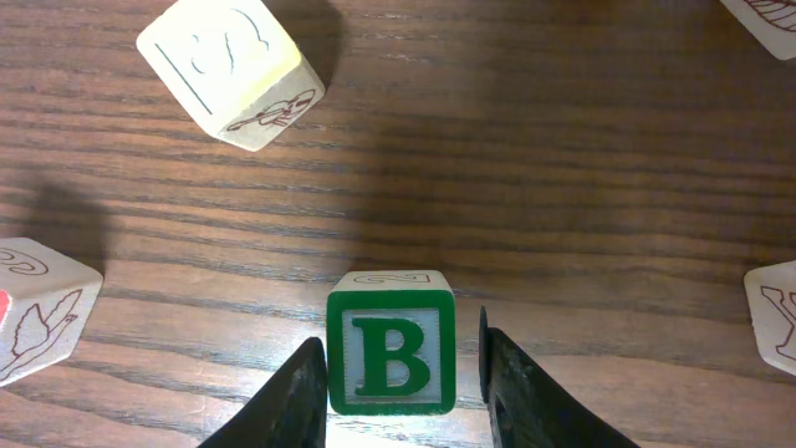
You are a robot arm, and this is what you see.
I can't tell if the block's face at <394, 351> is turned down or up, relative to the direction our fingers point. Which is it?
Up.
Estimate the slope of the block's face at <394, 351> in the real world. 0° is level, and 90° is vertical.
4°.
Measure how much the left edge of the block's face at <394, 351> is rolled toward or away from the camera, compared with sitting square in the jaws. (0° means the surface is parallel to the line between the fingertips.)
0°.
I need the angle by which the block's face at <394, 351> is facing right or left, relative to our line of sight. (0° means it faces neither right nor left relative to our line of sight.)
Left by 1°.
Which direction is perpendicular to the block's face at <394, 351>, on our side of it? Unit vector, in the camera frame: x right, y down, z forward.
(0.00, -0.03, -1.00)
